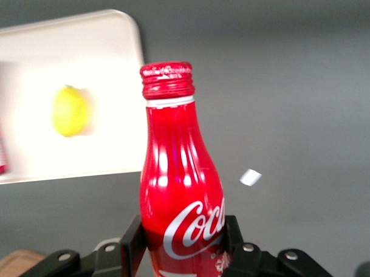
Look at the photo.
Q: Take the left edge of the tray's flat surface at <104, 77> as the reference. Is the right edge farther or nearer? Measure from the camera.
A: nearer
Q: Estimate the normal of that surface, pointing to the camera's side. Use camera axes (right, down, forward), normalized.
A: [-0.14, 0.15, -0.98]
